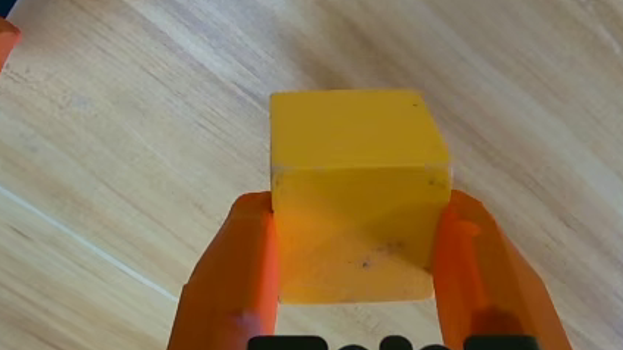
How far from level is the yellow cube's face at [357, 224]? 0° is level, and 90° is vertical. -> 4 degrees
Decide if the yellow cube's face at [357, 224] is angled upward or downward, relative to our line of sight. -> down
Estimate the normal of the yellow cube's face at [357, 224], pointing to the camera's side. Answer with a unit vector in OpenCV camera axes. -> [0.00, 0.52, -0.86]
